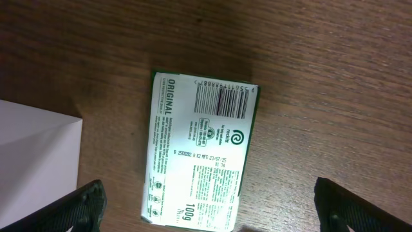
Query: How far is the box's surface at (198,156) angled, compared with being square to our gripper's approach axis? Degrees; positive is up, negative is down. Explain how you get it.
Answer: Normal (right, down, forward): (-0.04, 0.19, -0.98)
Fingers: (0.00, -0.42, 0.91)
Result: 14
